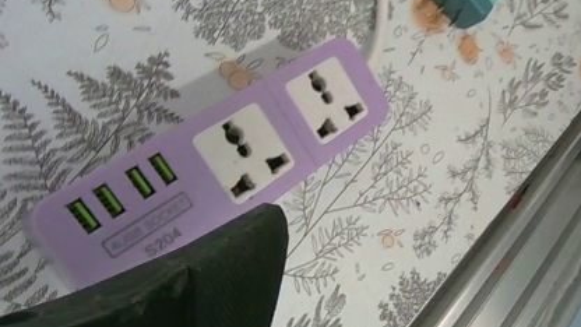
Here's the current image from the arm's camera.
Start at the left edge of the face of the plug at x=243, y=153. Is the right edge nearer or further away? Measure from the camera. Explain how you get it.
Normal (right, down, forward): [0.42, -0.13, -0.90]
Result: further away
